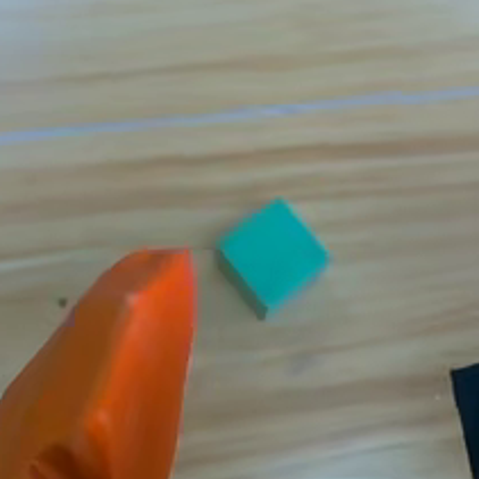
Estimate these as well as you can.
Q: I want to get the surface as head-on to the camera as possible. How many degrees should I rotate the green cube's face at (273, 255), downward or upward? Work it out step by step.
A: Normal (right, down, forward): [0.02, -0.24, -0.97]
Result: Turn it 13° downward
